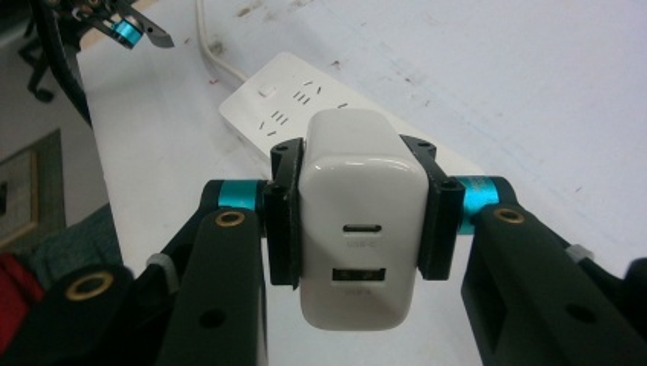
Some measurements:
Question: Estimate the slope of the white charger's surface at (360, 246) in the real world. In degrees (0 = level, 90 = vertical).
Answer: 50°

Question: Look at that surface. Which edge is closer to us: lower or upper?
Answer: the upper edge

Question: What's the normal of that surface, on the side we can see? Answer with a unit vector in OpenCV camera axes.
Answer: [0.00, 0.36, -0.93]

